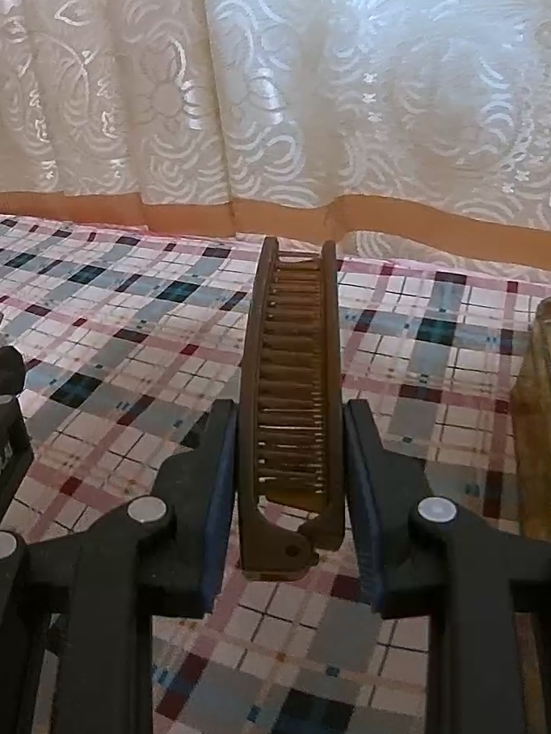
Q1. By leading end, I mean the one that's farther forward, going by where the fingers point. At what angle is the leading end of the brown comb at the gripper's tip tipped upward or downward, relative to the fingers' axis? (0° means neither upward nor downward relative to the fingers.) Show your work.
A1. Ends: upper (297, 239); lower (287, 580)
Axis, lower to upper (right, down, forward): x=0.05, y=-0.85, z=0.53
Fingers: x=0.02, y=-0.41, z=0.91
Result: Upward by 34°

